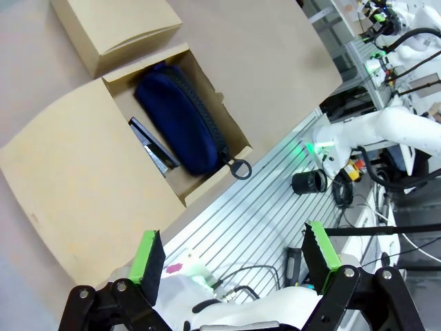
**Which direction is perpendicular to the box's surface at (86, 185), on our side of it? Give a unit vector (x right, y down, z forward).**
[0.52, -0.15, -0.84]

